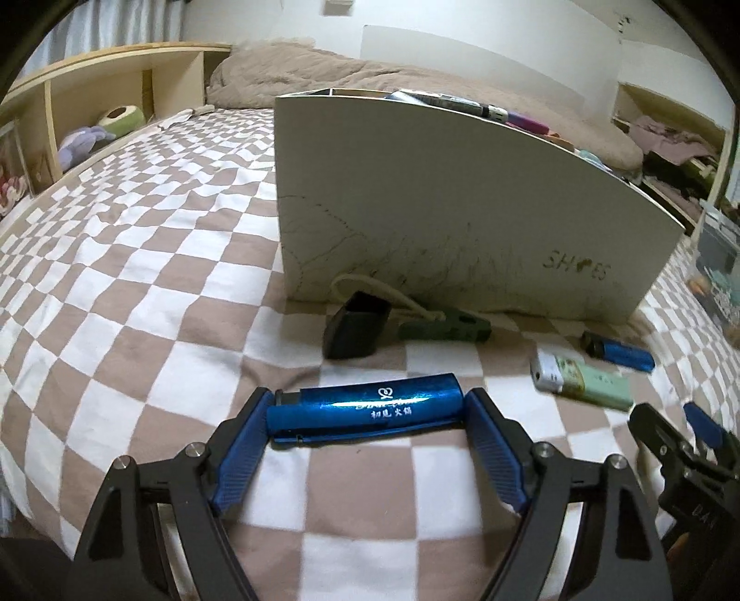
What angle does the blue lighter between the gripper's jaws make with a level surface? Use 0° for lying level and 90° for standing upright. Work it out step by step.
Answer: Ends: right column 462, row 395; left column 266, row 419
Axis, left to right (right, down, forward): [0.99, -0.08, 0.15]
Up: [0.10, -0.72, -0.69]
Result: 3°.
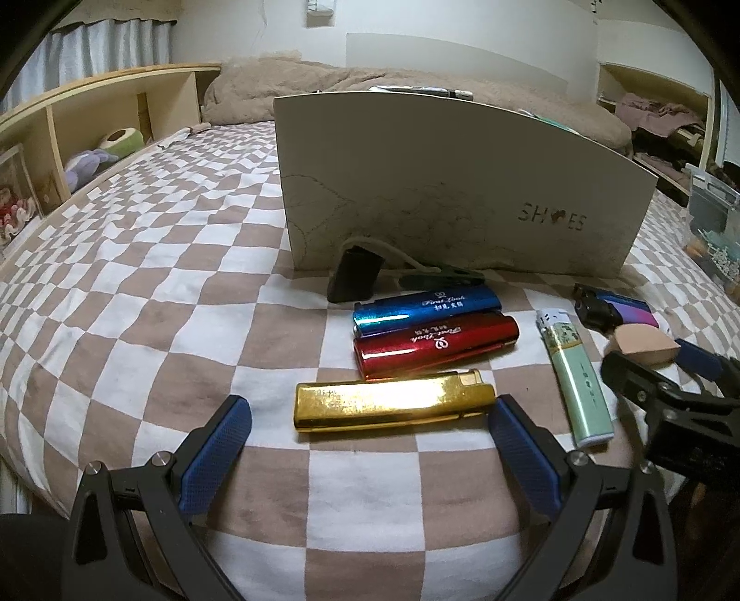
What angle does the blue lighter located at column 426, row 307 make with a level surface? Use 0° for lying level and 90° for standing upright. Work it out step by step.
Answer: Ends: right column 498, row 293; left column 353, row 322
Axis, left to right (right, down, forward): [0.96, -0.18, 0.20]
Up: [0.02, -0.71, -0.70]
Result: 0°.
